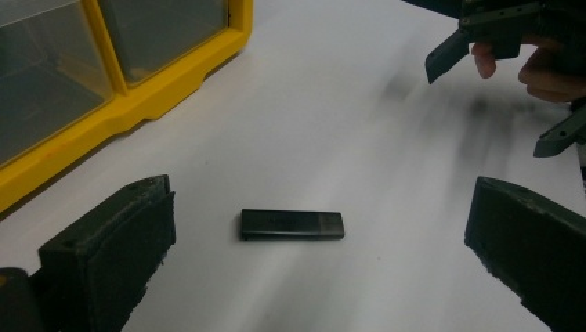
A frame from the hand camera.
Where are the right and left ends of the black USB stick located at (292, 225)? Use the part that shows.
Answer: (343, 227) and (241, 223)
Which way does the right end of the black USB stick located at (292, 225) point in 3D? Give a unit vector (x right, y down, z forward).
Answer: (0.98, 0.07, 0.17)
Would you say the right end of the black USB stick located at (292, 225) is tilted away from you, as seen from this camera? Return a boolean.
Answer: true
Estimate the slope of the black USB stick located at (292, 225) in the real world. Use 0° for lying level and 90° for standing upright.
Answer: 2°
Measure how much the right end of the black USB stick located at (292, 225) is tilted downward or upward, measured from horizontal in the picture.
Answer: 2° down
